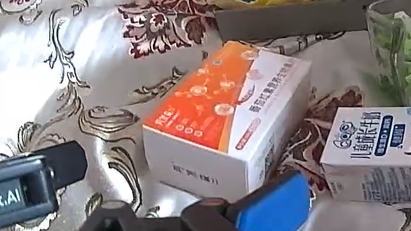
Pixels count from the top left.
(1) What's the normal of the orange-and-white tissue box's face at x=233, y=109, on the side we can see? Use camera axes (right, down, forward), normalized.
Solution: (-0.05, -0.80, -0.59)
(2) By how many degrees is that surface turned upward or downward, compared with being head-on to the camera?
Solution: Up by 54 deg.
